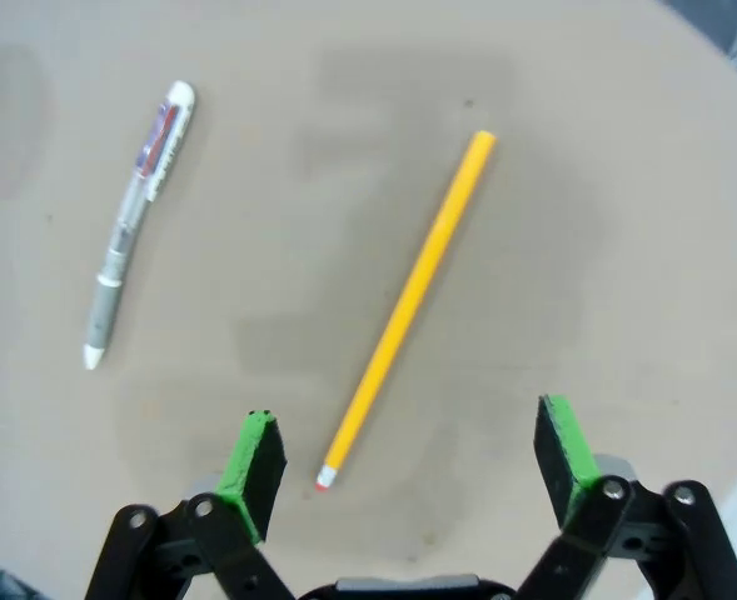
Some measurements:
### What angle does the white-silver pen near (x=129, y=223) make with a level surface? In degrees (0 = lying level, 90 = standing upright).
2°

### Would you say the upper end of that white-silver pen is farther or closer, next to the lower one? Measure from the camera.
closer

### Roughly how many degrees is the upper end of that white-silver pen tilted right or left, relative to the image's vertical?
19° right

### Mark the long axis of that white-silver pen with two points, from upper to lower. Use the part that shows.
(x=189, y=84) and (x=89, y=369)

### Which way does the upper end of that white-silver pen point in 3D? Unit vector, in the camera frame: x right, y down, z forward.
[0.47, -0.84, -0.26]

